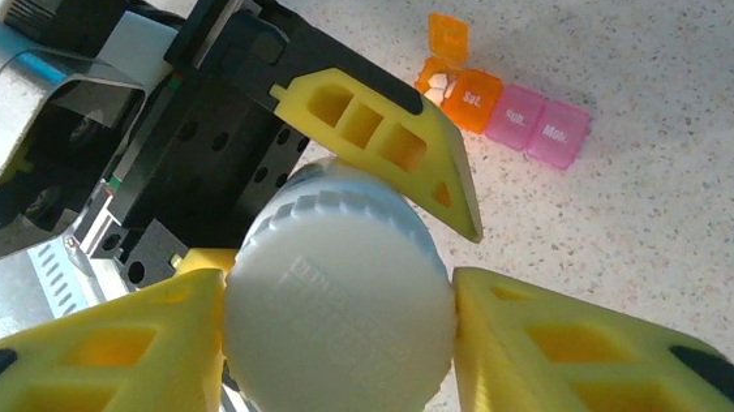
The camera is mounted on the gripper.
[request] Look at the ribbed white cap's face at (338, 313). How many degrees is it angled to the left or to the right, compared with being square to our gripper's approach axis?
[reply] 2° to the left.
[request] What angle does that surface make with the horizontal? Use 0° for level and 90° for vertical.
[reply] 24°.
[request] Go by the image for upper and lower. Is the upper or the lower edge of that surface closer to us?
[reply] The upper edge.
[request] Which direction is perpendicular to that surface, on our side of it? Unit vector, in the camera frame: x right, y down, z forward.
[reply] x=0.03, y=0.20, z=-0.98
